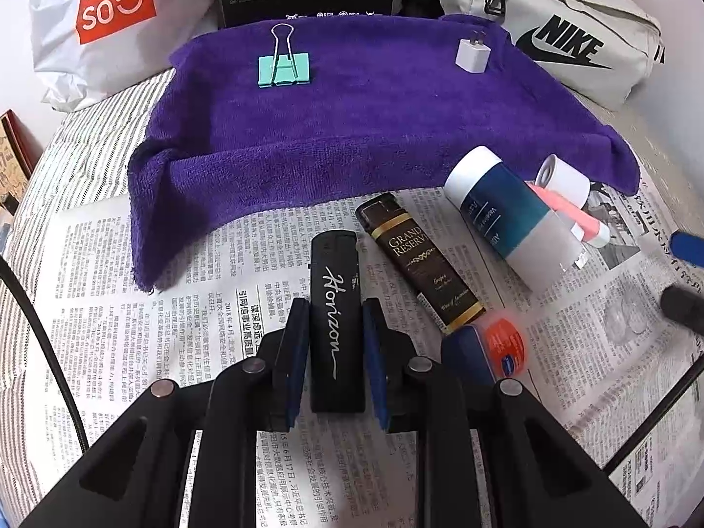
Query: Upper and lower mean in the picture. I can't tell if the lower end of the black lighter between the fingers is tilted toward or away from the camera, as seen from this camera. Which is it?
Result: toward the camera
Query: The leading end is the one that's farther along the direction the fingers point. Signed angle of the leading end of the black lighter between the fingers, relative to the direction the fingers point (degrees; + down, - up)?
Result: -44
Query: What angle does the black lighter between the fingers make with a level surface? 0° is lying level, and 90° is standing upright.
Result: 1°
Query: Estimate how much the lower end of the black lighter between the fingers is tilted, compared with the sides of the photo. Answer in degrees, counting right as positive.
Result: 1
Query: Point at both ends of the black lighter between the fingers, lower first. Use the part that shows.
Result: column 337, row 413 and column 334, row 230
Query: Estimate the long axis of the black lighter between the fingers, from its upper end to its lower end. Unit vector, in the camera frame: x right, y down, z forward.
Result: [0.04, 0.91, -0.42]
